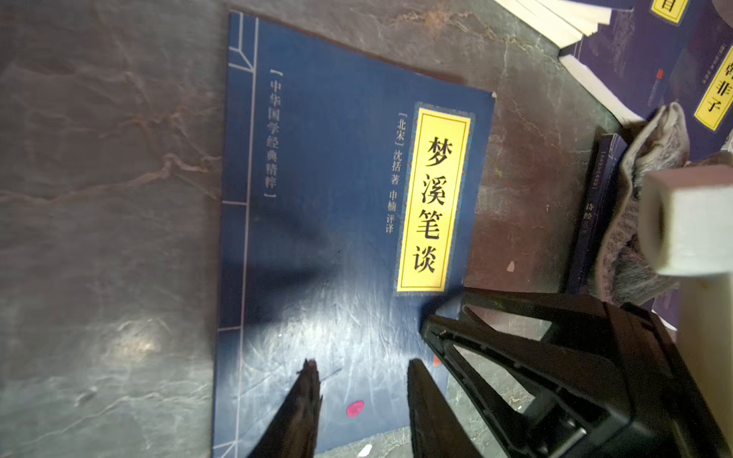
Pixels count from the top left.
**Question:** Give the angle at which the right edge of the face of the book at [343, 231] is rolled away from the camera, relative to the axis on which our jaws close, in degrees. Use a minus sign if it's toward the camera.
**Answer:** 23

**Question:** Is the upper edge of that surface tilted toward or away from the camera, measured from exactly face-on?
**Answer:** toward

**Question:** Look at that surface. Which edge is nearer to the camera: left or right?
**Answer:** left

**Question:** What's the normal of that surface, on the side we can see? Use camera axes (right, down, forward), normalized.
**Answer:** (0.41, 0.13, -0.90)

